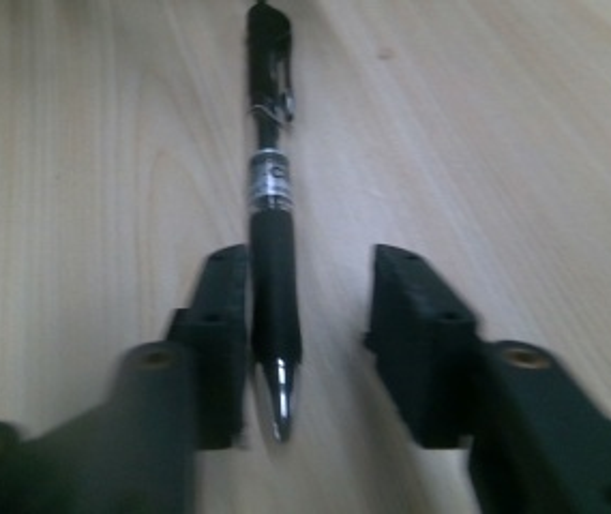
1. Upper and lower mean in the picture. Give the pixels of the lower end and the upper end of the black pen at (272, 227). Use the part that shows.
(279, 440) and (265, 2)
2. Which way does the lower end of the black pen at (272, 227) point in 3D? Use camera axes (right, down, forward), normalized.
x=0.06, y=0.86, z=-0.50
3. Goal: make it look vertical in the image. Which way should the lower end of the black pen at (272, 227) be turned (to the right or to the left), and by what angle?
turn it to the left by 2°
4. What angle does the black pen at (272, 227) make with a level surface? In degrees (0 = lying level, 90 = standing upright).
2°
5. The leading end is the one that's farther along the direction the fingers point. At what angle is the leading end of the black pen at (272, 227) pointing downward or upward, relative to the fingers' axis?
upward by 42°
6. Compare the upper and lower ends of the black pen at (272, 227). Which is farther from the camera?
the upper end
